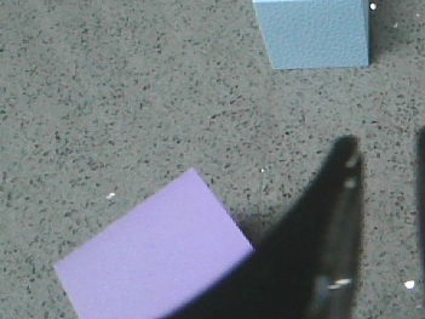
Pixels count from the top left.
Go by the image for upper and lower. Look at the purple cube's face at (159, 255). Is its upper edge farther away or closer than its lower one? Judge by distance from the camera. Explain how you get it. Normal (right, down, forward): (-0.27, -0.50, -0.82)
Result: Farther away
